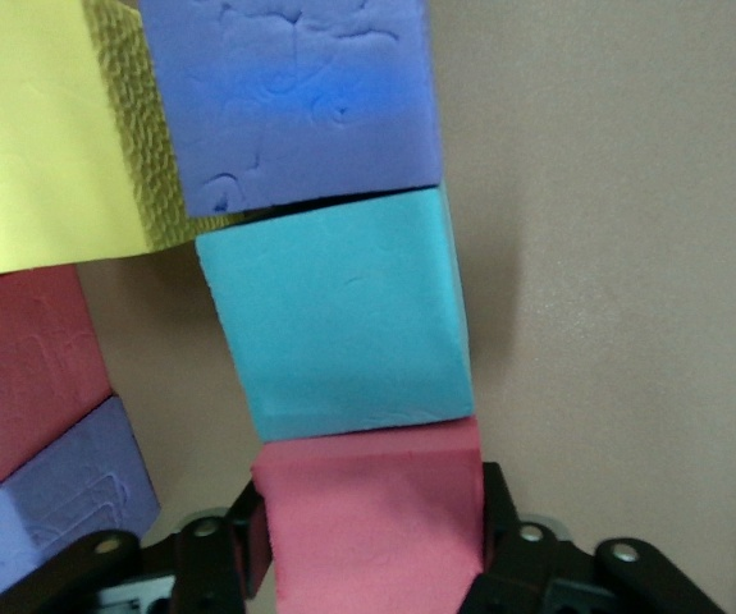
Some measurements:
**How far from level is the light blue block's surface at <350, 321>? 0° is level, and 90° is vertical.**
2 degrees

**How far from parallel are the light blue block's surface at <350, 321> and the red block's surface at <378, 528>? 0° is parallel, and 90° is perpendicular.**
8 degrees

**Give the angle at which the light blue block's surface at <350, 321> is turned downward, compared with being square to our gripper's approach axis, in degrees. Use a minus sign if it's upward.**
14

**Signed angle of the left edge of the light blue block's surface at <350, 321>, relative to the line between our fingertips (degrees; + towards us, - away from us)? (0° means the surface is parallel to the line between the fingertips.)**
-3

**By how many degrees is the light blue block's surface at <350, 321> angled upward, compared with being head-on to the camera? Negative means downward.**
-20

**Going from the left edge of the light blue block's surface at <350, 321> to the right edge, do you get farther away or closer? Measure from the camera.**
closer

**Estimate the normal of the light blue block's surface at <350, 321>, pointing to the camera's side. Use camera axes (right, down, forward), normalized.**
x=-0.13, y=0.31, z=-0.94

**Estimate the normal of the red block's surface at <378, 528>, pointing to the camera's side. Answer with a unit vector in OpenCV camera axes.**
x=-0.14, y=0.18, z=-0.97

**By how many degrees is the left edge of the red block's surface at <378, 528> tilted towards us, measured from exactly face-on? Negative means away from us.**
-8

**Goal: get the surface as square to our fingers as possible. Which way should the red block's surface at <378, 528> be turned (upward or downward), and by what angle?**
turn it 6 degrees up

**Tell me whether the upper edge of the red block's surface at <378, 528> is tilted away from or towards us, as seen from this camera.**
towards

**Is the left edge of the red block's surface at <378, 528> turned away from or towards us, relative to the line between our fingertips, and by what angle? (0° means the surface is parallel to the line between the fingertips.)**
3 degrees away

